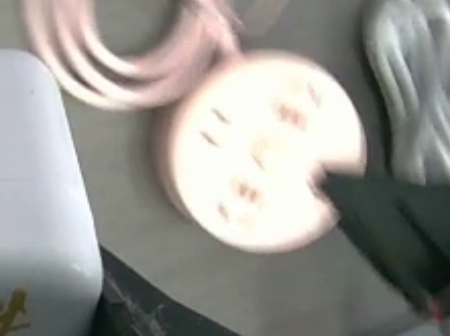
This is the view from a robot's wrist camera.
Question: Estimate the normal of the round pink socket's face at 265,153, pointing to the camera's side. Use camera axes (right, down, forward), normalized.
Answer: x=0.40, y=0.17, z=-0.90

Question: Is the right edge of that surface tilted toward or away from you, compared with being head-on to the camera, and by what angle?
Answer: away from me by 26 degrees

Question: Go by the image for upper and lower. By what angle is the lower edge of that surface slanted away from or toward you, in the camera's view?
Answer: away from me by 10 degrees

